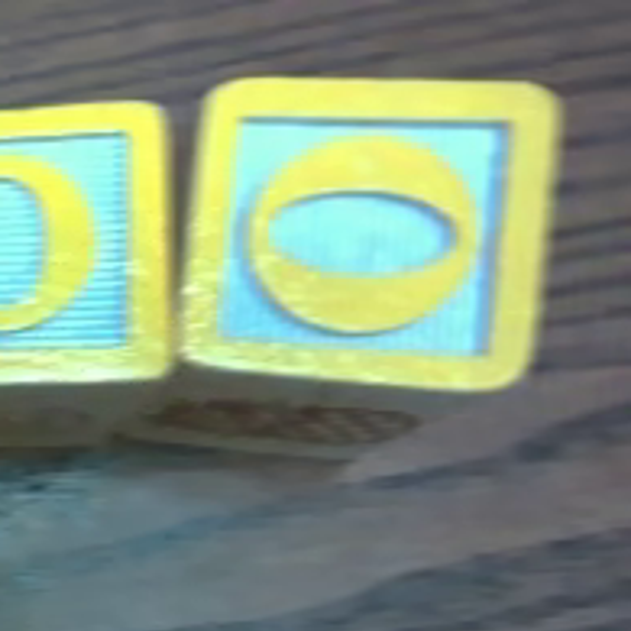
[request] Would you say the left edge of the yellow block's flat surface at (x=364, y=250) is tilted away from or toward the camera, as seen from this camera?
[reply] Toward the camera.
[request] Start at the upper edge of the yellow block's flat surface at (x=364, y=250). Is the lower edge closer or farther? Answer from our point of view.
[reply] Closer.
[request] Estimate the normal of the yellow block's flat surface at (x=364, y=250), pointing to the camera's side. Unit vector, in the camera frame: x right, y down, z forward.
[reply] x=0.34, y=-0.31, z=-0.89
